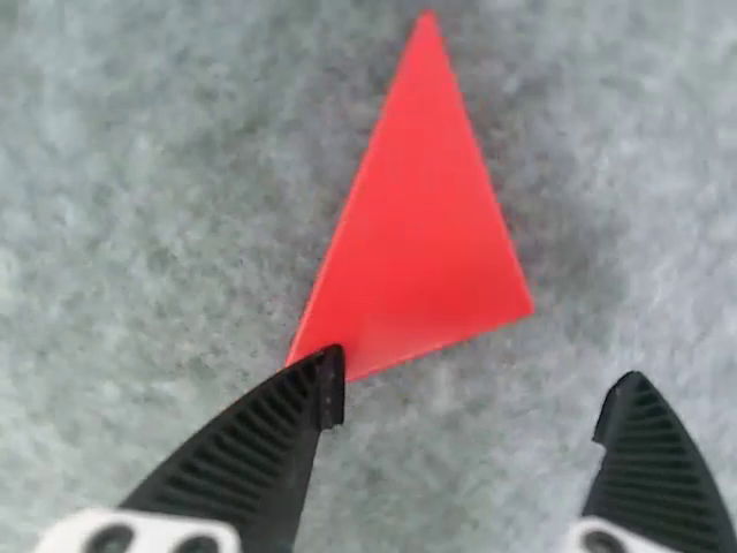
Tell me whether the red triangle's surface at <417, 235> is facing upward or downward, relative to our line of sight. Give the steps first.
Normal (right, down, forward): [-0.09, 0.27, -0.96]
Result: Down
